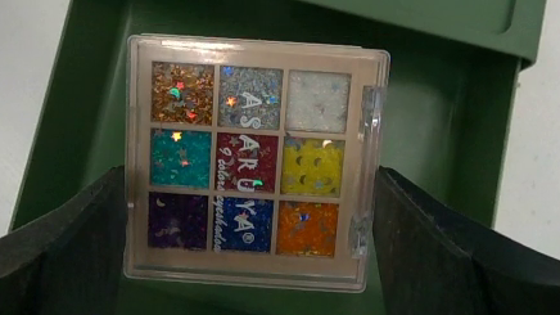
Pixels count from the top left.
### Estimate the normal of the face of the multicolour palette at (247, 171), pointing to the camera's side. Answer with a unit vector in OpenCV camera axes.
(0.01, 0.19, -0.98)

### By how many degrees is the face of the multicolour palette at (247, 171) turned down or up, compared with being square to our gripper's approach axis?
44° up

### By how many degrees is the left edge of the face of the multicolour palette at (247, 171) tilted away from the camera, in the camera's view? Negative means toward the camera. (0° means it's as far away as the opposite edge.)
3

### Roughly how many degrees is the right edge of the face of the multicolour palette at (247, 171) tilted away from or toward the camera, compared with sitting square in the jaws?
3° toward

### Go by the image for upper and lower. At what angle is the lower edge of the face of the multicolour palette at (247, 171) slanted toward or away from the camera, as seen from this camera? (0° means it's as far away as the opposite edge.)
12° away

